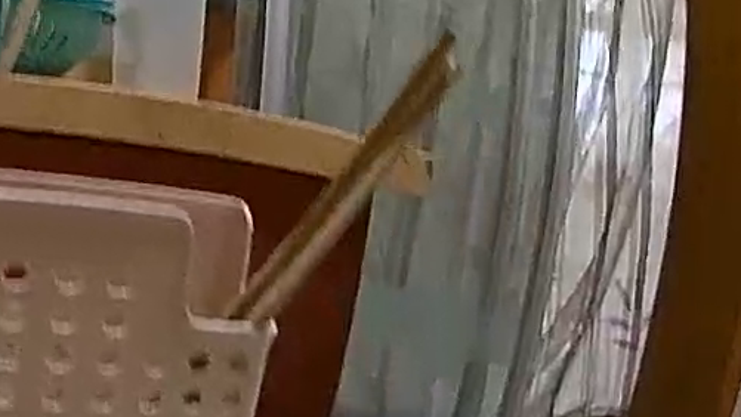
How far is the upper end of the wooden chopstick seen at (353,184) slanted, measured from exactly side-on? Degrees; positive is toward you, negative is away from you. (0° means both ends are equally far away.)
-6
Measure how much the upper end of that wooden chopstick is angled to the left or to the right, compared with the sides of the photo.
To the right by 37°
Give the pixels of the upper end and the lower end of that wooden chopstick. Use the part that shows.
(458,39) and (241,327)
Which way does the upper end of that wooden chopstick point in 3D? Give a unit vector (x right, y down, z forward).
x=0.63, y=-0.77, z=0.08
